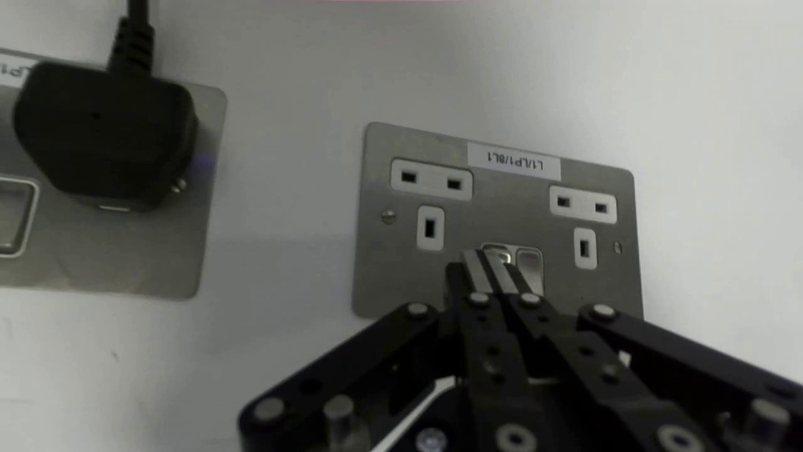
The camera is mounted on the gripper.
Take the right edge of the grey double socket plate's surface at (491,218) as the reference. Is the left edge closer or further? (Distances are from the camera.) Closer
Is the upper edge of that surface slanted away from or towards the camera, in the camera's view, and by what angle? 15 deg away from the camera
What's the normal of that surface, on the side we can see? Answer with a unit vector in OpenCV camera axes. x=0.28, y=-0.21, z=-0.94
